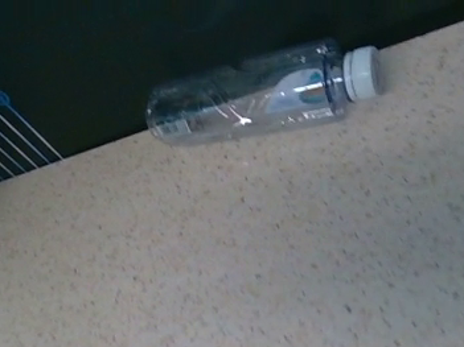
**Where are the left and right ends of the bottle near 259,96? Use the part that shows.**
146,119 and 379,72

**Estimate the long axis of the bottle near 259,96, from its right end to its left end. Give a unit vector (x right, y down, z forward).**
(-0.90, 0.11, 0.42)

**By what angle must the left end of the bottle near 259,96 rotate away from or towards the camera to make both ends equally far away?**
turn it towards the camera by 22°

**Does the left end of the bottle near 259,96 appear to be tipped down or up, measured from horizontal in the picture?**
down

